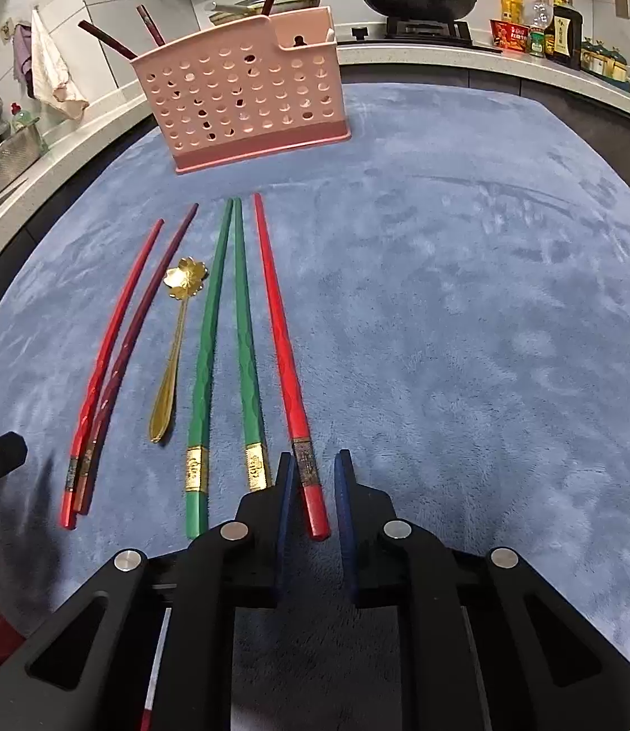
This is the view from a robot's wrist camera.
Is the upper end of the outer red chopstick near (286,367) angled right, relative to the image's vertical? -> no
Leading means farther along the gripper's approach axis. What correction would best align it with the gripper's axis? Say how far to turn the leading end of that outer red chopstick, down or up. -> turn it down by 43 deg
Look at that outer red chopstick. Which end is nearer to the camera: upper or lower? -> lower
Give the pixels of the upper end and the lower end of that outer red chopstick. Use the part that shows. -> (256,194) and (322,540)
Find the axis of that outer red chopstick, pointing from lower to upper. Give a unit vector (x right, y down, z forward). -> [-0.20, -0.81, 0.55]
